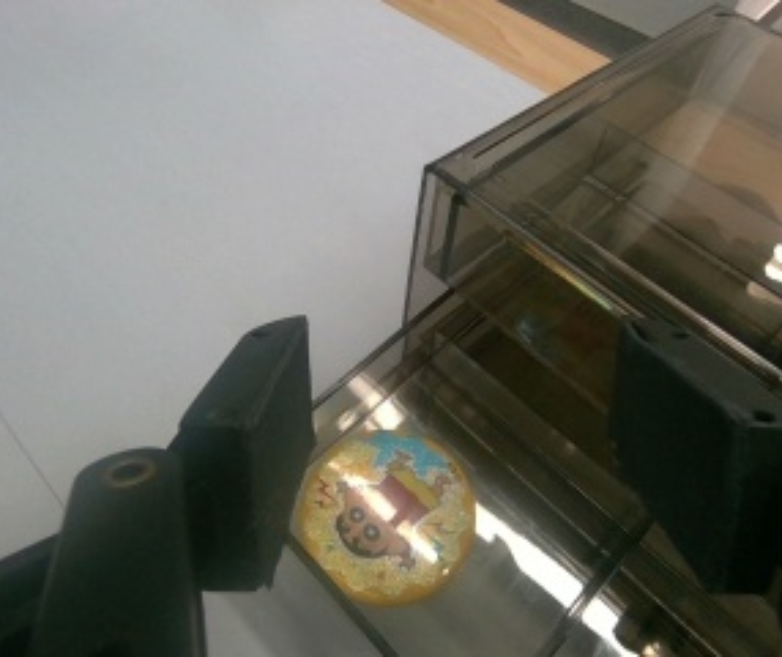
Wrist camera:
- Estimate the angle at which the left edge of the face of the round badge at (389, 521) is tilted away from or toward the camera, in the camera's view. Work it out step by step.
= Normal (right, down, forward): [0.07, -0.54, -0.84]
Result: Toward by 4°.
